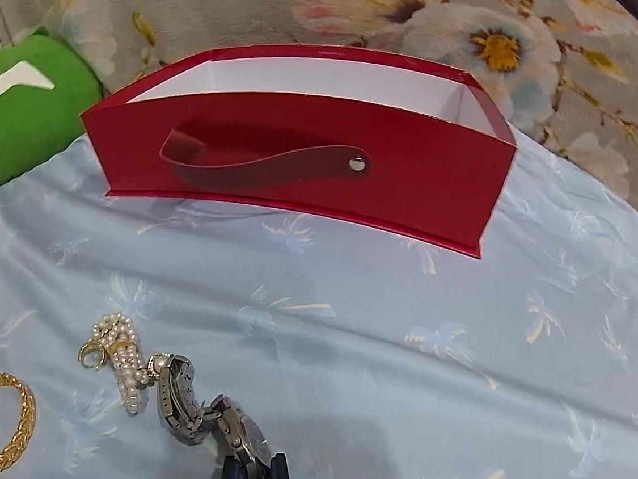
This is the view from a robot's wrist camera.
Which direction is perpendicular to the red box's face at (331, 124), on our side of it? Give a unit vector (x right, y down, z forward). (-0.25, 0.61, -0.75)
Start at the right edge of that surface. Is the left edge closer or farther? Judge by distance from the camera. farther
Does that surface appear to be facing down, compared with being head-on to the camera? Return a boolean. true
